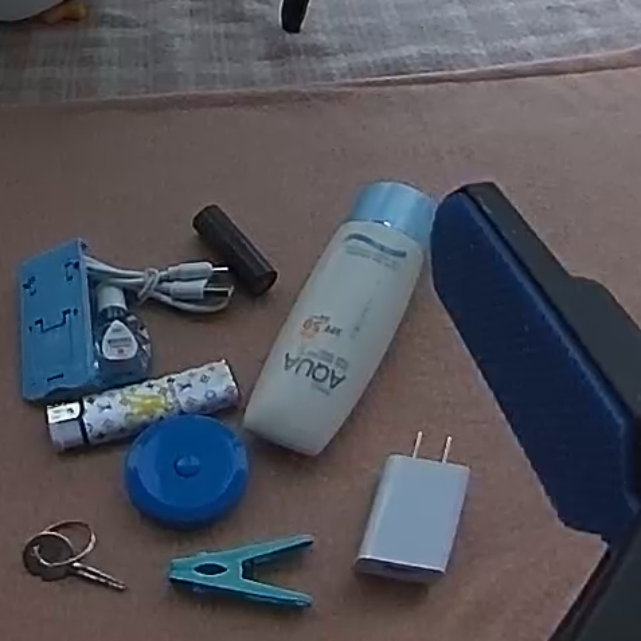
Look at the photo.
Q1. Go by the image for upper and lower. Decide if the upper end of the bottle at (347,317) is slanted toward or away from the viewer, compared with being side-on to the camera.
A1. Away

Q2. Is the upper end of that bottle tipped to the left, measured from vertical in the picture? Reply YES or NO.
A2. NO

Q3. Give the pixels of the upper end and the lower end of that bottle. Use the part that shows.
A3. (409,186) and (277,444)

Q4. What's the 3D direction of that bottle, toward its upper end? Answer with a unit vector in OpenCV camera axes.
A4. x=0.40, y=-0.79, z=0.46

